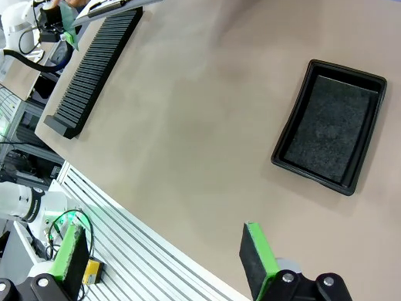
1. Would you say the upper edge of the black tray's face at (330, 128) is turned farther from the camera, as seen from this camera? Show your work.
Normal (right, down, forward): x=-0.47, y=-0.30, z=-0.83
Result: Yep
